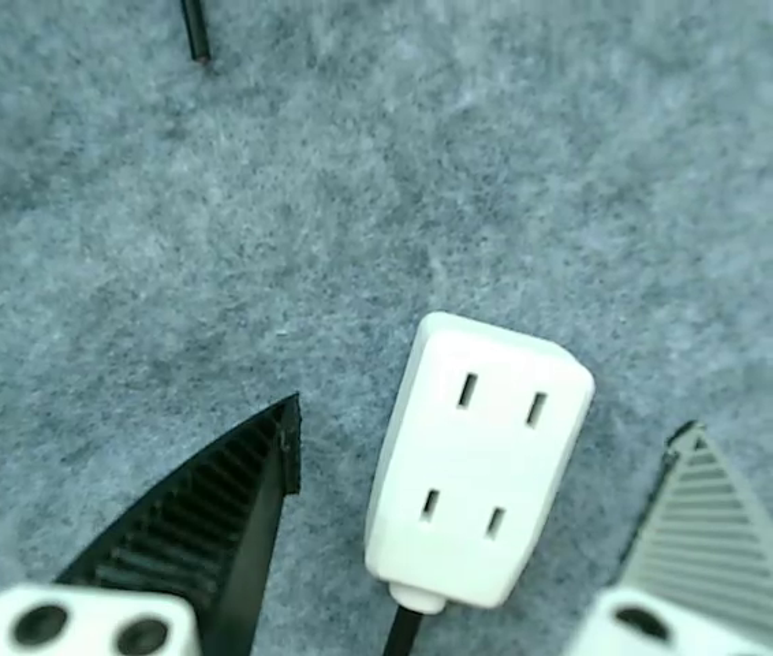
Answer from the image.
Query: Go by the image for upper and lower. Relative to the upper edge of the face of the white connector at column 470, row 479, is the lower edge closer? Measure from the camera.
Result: No
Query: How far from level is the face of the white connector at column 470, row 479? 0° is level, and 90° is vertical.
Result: 3 deg
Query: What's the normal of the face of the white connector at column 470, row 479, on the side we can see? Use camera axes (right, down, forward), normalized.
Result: (0.01, 0.19, -0.98)
